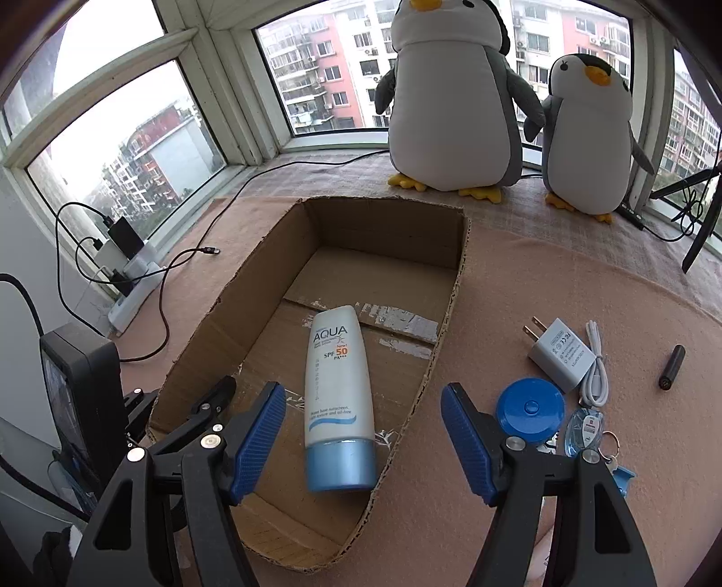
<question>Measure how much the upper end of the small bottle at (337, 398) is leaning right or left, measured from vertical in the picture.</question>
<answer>2 deg left</answer>
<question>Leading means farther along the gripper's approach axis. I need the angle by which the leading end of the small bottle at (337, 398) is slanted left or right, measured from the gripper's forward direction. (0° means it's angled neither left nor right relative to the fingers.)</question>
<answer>5 deg left</answer>
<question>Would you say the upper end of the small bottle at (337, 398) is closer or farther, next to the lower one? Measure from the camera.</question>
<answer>Farther</answer>
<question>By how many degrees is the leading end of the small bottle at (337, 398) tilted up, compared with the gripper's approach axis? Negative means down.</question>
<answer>32</answer>
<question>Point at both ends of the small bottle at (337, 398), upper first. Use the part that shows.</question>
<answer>(334, 306) and (341, 490)</answer>
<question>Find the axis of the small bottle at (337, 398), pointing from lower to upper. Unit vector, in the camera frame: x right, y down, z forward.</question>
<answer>[-0.07, -0.68, 0.73]</answer>
